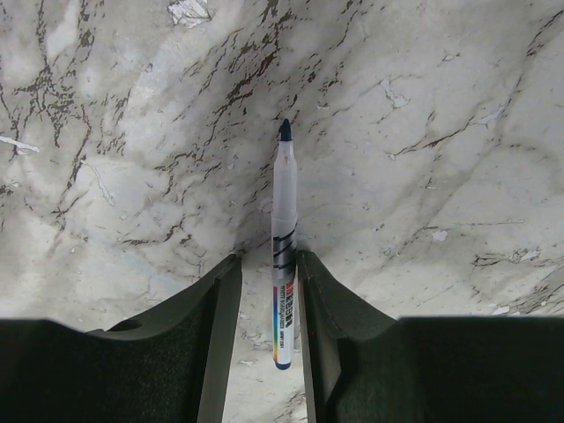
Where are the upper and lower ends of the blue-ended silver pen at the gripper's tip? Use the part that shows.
<285, 119> and <283, 368>
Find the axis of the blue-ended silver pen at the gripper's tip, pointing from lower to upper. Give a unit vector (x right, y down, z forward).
(0.00, -0.85, -0.52)
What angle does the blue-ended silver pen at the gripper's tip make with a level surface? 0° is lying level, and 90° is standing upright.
4°
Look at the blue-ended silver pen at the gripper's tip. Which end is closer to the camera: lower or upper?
Upper
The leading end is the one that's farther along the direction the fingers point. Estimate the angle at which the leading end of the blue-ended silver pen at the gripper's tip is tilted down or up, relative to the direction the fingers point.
Up by 72°
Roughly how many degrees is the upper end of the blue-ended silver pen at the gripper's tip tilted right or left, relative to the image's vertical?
0°
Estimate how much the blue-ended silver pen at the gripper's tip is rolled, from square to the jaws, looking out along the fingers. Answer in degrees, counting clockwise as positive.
0
